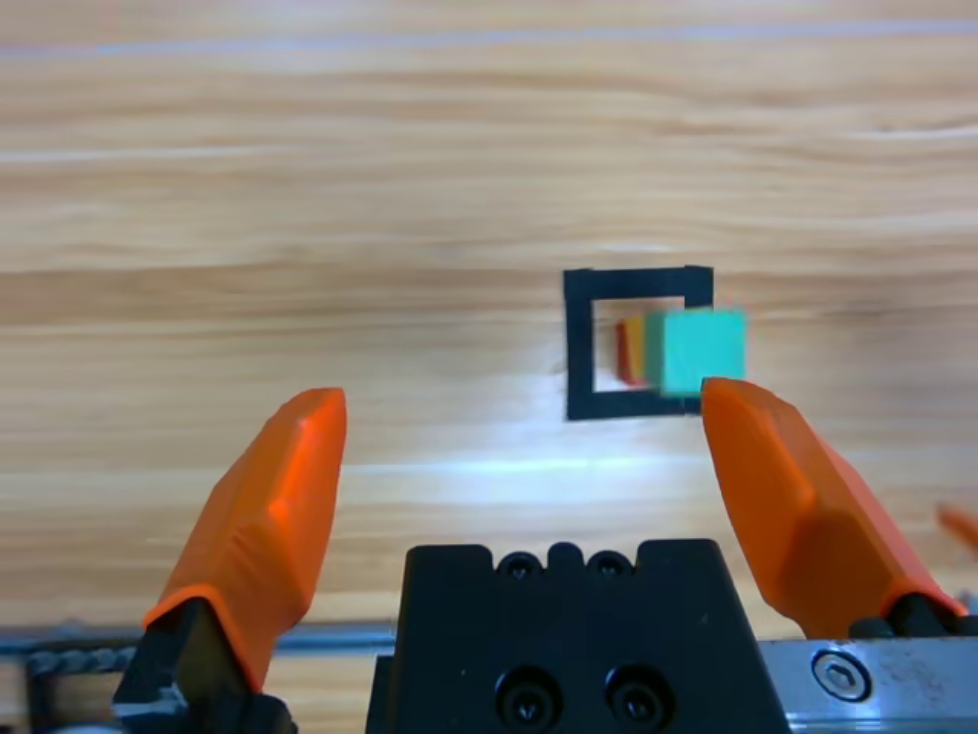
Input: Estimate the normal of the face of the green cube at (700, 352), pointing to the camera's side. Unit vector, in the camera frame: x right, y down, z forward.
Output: (-0.04, 0.09, -0.99)
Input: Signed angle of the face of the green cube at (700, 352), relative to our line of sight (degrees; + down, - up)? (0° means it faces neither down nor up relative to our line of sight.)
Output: 4
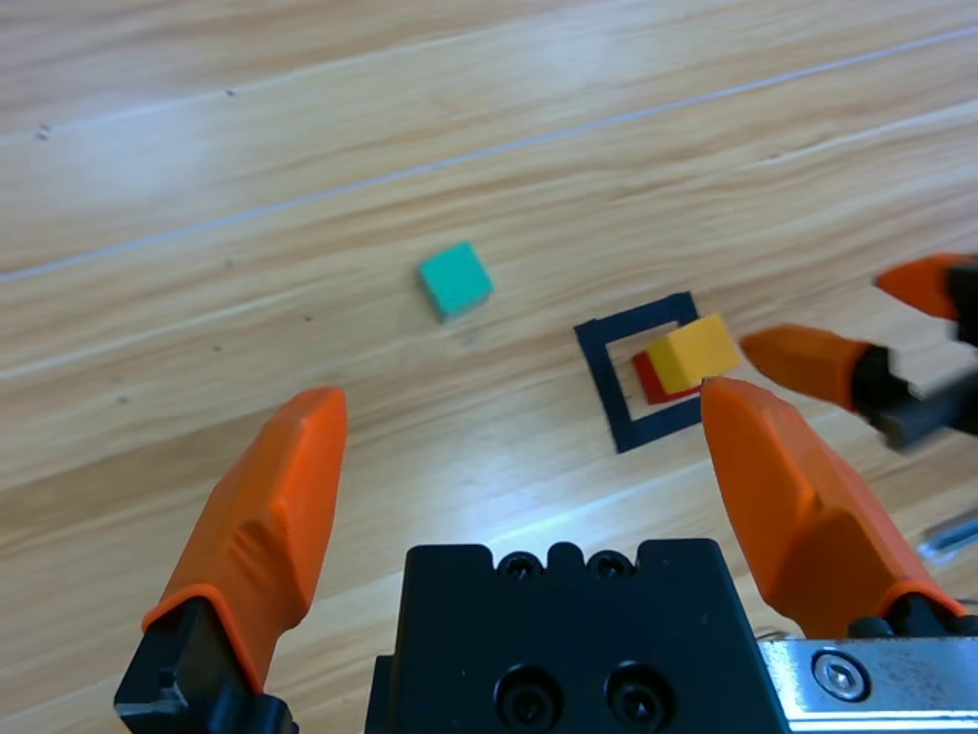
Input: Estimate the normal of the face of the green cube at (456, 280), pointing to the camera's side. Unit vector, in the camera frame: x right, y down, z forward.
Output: (0.12, -0.13, -0.98)
